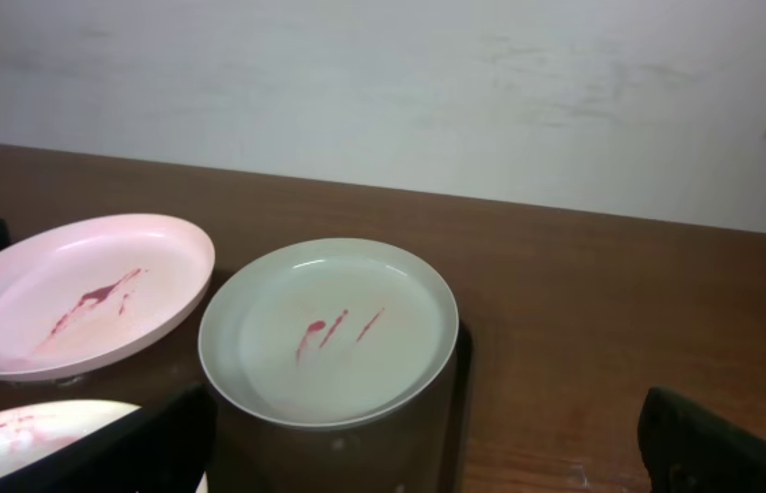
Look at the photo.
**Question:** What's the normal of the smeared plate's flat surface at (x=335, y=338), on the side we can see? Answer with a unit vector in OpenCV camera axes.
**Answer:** x=-0.02, y=-0.76, z=-0.64

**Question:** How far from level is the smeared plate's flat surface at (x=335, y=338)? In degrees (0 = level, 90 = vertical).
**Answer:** 11 degrees

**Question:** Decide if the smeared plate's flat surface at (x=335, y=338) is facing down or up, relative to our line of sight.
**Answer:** up

